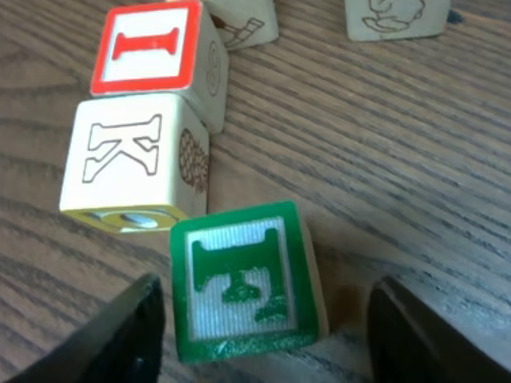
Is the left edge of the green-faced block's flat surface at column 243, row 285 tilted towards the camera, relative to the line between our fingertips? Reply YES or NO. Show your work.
Normal (right, down, forward): [-0.21, -0.28, -0.94]
Line between the fingertips: [1.00, 0.01, -0.02]
Result: NO
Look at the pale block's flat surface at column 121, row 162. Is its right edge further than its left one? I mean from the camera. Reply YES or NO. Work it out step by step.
Normal (right, down, forward): [-0.20, -0.30, -0.93]
Result: NO
